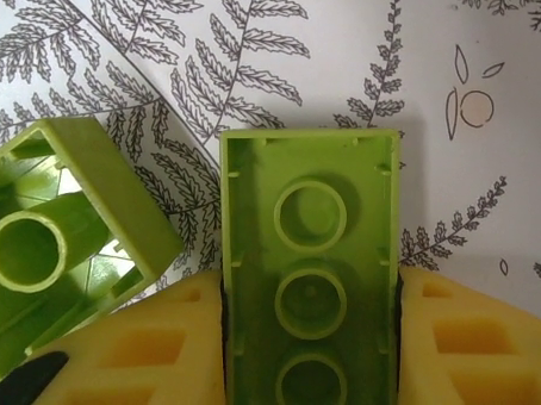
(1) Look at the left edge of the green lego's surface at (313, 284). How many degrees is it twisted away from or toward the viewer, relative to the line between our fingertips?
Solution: 1 deg toward
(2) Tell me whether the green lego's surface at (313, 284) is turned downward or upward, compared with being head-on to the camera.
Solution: down
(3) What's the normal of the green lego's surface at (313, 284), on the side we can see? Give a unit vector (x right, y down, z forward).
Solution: x=-0.05, y=0.20, z=-0.98
